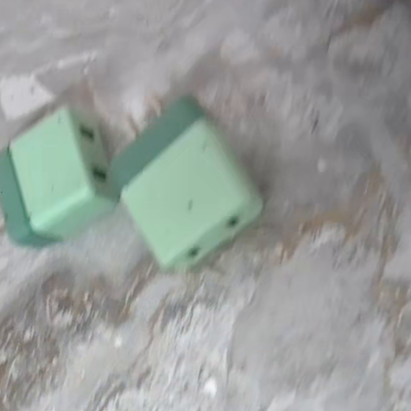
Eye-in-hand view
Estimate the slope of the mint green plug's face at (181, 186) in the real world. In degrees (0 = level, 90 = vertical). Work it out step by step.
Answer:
Normal (right, down, forward): [-0.36, -0.10, -0.93]
Up: [-0.41, -0.15, -0.90]
Result: 4 degrees.
